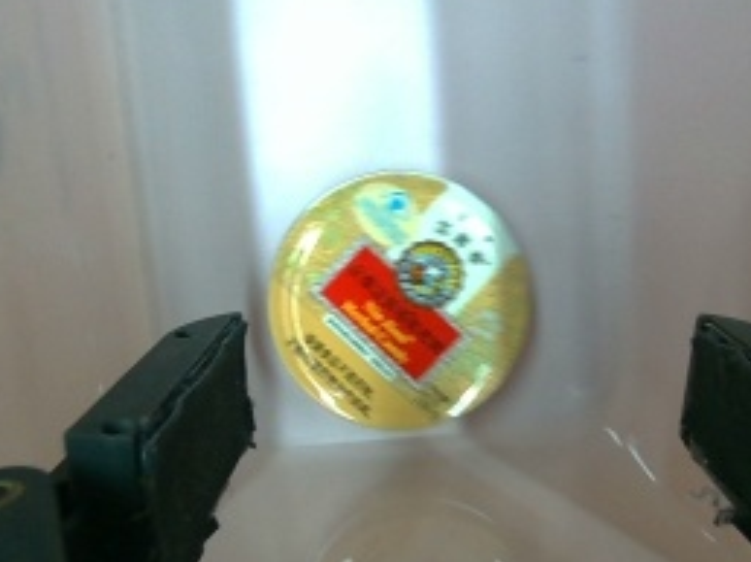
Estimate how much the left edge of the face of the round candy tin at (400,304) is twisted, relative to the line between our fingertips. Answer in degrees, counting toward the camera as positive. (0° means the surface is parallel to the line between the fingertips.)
3

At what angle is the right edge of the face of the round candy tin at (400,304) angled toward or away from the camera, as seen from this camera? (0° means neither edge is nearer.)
2 degrees away from the camera

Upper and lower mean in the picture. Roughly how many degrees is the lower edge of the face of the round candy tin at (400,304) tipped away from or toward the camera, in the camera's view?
8 degrees away from the camera

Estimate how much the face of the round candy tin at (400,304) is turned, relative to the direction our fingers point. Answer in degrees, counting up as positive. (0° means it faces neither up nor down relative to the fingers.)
9

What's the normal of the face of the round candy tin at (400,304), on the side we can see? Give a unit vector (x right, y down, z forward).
x=0.00, y=0.10, z=-0.99

